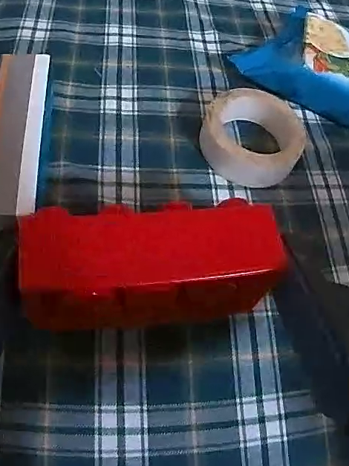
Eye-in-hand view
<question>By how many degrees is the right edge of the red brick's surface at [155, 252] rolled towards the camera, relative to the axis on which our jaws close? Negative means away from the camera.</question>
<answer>-3</answer>
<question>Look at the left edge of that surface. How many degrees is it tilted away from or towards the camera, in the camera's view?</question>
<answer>6 deg towards the camera</answer>
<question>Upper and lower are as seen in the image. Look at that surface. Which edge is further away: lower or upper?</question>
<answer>the upper edge</answer>
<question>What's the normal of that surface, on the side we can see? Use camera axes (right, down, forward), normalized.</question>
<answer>(0.12, -0.49, -0.86)</answer>
